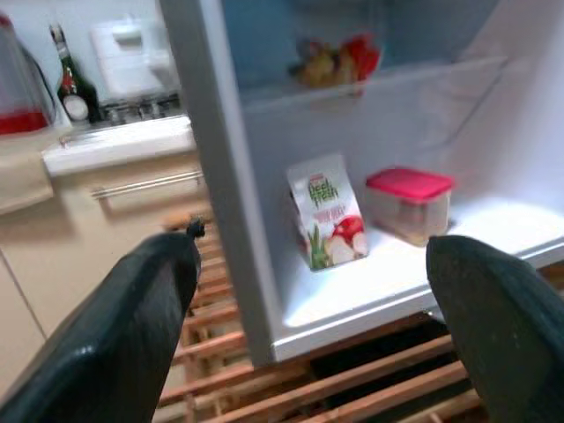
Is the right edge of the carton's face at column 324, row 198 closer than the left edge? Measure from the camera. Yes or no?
no
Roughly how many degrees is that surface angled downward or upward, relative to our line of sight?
4 deg upward
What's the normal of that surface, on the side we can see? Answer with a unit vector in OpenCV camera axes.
[0.18, -0.03, -0.98]
